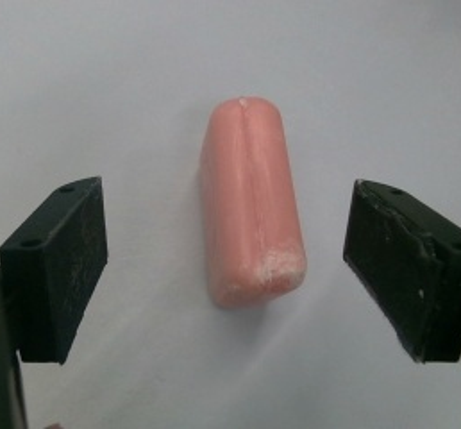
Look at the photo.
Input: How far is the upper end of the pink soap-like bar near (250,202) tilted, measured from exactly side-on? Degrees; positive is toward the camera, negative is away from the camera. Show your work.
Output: Ends: upper (238,97); lower (261,307)
Axis, lower to upper (right, down, forward): x=-0.08, y=-0.94, z=0.33
Result: -22
